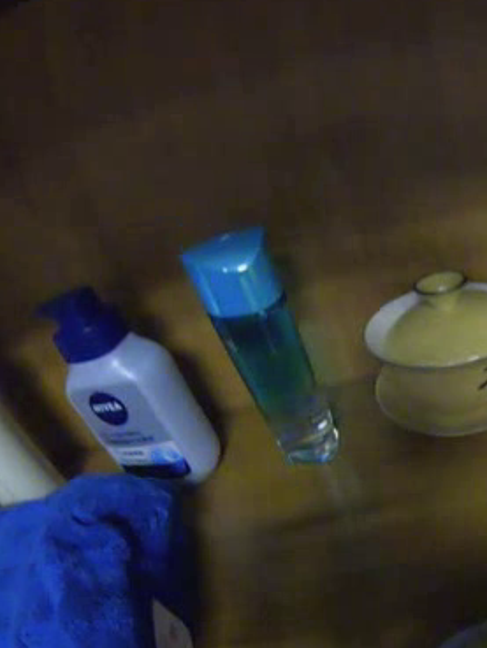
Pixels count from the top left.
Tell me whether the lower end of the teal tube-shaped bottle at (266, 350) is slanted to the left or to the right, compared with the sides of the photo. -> right
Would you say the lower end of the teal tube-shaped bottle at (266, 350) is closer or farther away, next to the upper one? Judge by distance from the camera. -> farther away
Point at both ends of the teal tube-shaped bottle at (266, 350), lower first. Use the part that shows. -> (320, 463) and (219, 236)
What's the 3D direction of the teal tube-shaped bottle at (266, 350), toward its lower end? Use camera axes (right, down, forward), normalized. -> [0.33, 0.80, 0.50]
